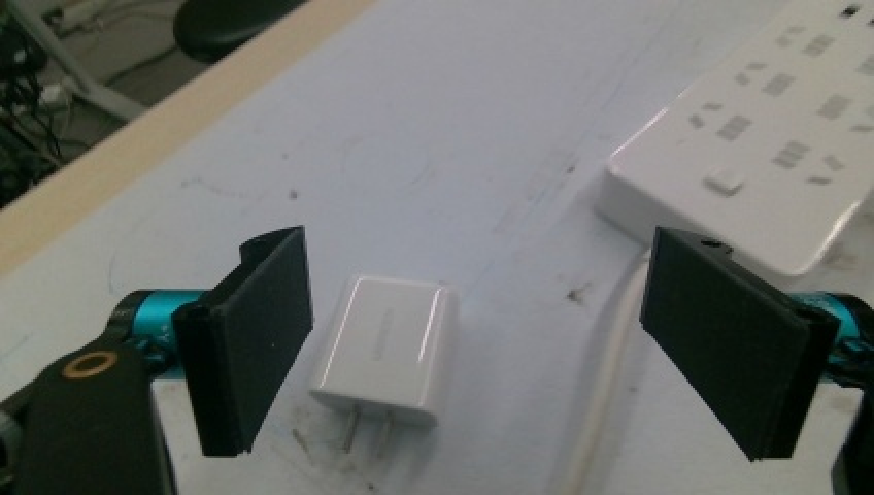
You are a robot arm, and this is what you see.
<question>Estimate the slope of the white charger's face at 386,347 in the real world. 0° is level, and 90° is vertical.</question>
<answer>4°</answer>
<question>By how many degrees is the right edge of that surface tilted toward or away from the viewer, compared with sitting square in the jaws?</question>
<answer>toward by 1°</answer>
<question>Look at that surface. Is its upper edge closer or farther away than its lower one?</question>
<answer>farther away</answer>
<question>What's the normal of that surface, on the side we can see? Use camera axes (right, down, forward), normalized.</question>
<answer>[-0.01, -0.57, -0.82]</answer>
